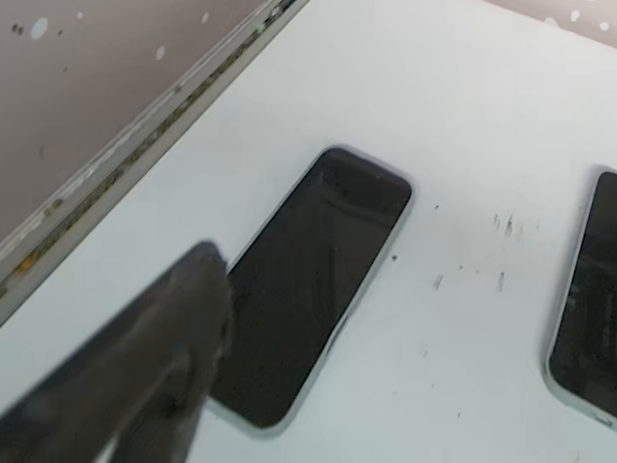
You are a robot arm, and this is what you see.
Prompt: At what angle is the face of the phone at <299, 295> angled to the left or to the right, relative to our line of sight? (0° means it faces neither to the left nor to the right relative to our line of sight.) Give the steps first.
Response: Normal (right, down, forward): x=0.01, y=-0.48, z=-0.88
Result: 0 deg

